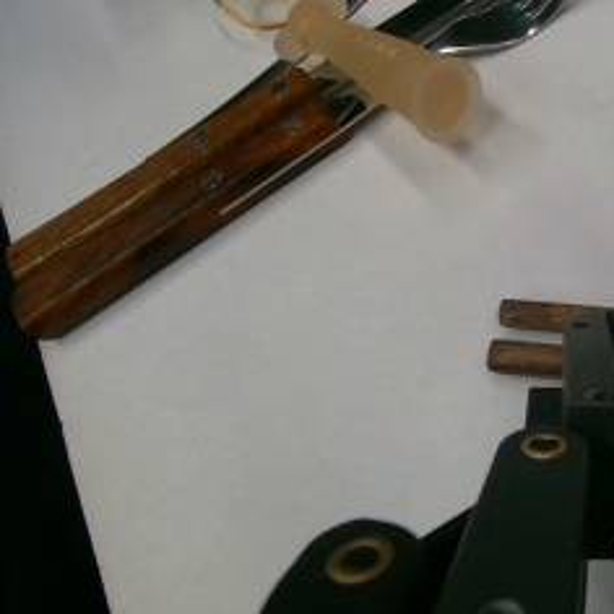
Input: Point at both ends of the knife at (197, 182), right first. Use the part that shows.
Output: (353, 71) and (5, 316)
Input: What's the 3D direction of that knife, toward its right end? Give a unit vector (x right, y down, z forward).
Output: (0.76, -0.64, -0.15)
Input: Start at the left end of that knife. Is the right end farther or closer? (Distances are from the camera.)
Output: Closer
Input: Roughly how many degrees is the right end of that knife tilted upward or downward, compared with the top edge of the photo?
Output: 35° upward
